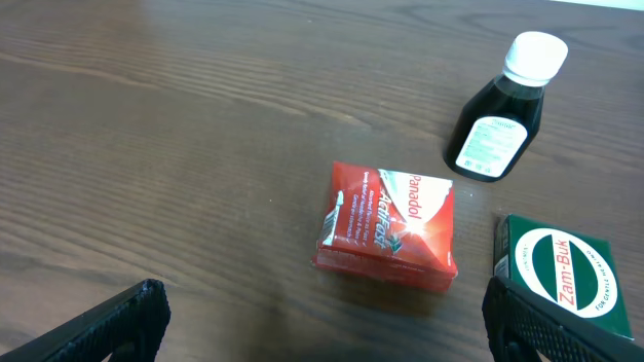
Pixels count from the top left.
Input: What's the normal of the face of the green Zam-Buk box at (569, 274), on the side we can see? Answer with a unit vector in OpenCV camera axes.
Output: [0.02, -0.62, -0.78]
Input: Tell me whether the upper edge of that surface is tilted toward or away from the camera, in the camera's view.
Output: Away
